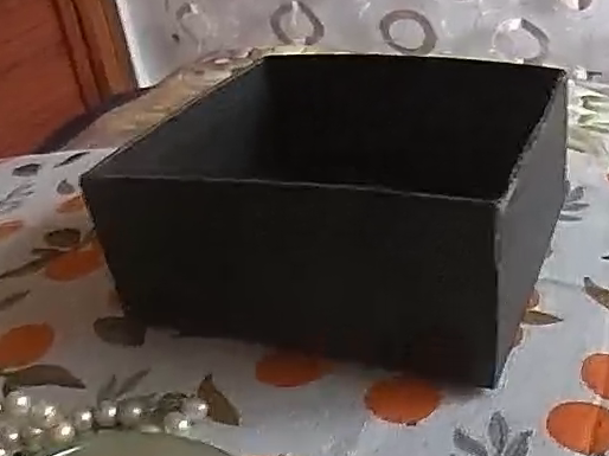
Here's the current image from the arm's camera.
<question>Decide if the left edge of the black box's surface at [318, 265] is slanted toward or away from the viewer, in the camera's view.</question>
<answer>Away from the viewer.</answer>
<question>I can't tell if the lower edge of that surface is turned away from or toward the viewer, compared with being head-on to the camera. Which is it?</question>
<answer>Away from the viewer.</answer>
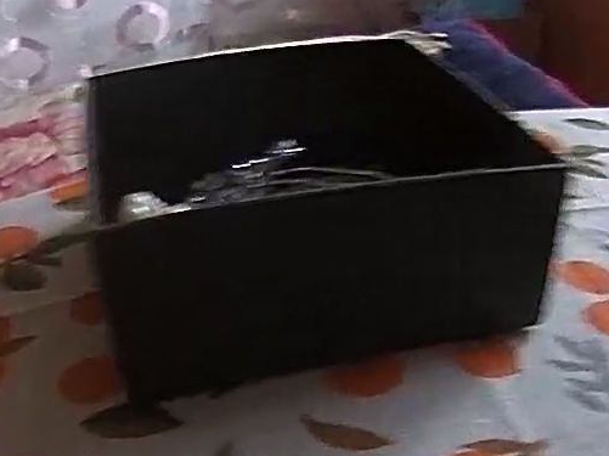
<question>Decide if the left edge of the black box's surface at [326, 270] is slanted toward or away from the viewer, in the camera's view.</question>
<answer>Toward the viewer.</answer>
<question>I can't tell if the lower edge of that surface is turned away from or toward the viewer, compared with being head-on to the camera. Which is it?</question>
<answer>Away from the viewer.</answer>
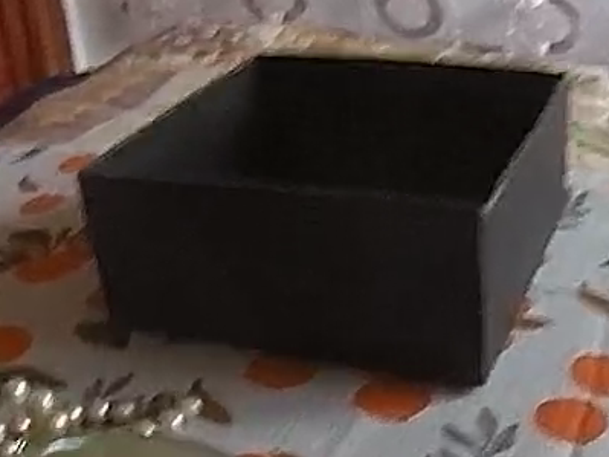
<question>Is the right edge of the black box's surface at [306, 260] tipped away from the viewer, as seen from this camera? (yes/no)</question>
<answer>No.</answer>
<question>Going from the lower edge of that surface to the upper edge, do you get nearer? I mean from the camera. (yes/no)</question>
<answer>Yes.</answer>
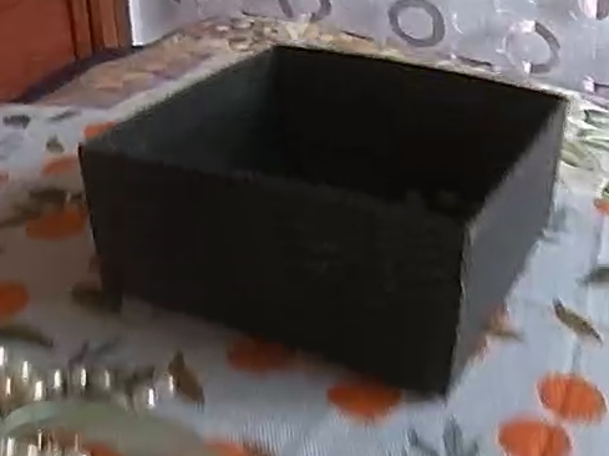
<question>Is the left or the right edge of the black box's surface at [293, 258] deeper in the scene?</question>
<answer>The left edge.</answer>
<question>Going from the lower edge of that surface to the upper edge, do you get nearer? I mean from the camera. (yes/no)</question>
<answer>Yes.</answer>
